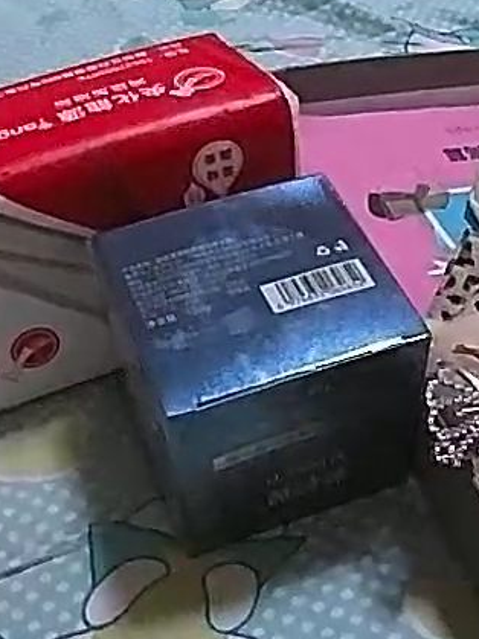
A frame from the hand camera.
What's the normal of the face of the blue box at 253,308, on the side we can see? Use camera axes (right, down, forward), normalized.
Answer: x=-0.03, y=-0.68, z=-0.74
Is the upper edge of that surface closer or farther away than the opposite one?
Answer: Farther away.
